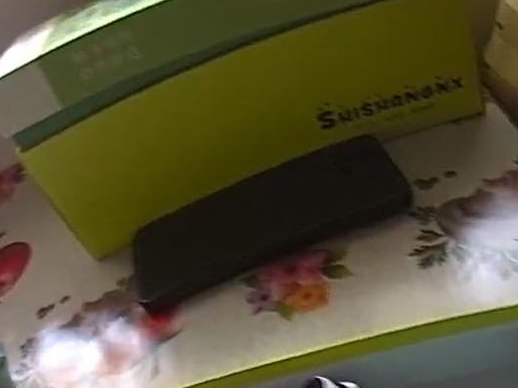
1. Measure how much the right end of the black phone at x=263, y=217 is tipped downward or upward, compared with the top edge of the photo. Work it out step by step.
Ends: right x=401, y=161; left x=129, y=282
Result: Up by 24 degrees
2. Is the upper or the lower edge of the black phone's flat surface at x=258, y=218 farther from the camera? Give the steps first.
Normal (right, down, forward): x=-0.35, y=-0.74, z=-0.58
Result: Upper
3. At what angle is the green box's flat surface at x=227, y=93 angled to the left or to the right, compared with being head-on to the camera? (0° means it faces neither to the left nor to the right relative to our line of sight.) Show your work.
Normal (right, down, forward): x=0.19, y=0.53, z=-0.83
Result: Right by 9 degrees
